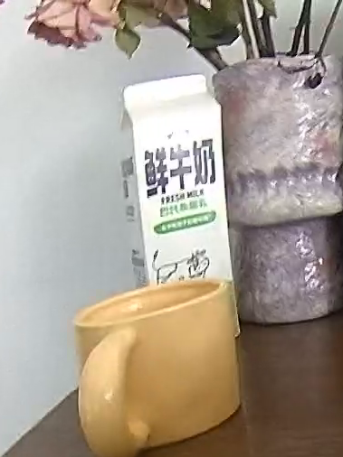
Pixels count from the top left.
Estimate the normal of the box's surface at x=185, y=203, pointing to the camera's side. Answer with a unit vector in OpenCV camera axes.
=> x=0.24, y=0.01, z=-0.97
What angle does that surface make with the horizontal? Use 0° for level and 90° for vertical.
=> 89°.
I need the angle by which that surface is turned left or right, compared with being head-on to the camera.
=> 15° right.
